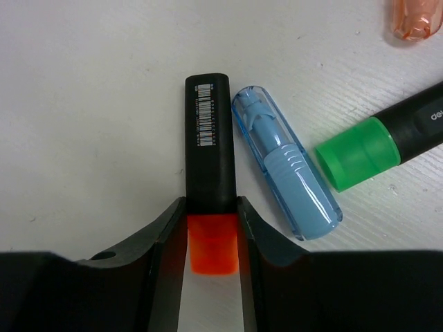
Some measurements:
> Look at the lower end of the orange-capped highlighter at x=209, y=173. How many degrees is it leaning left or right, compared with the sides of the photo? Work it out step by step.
Ends: lower x=212, y=274; upper x=205, y=73
Result: right by 2 deg
